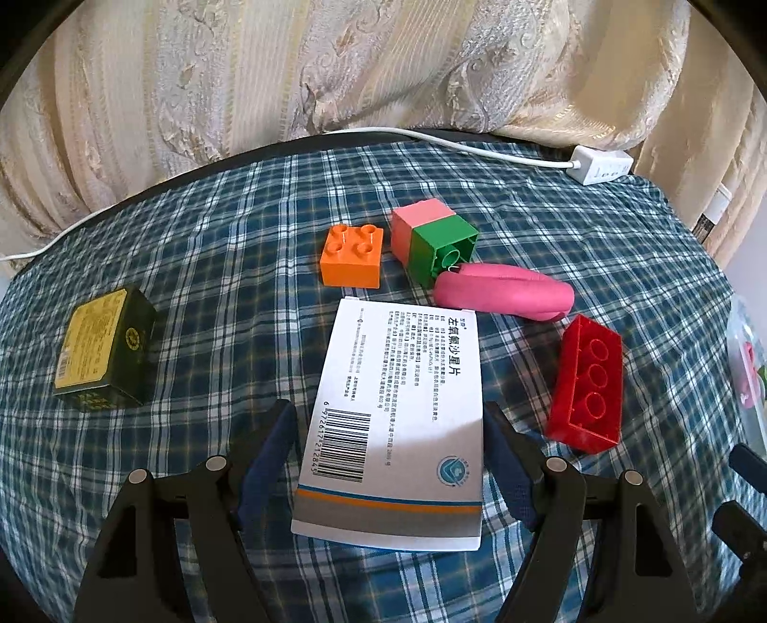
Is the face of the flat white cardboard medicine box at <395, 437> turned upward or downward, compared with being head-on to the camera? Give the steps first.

Normal (right, down, forward): (0.02, -0.61, -0.79)
Result: upward

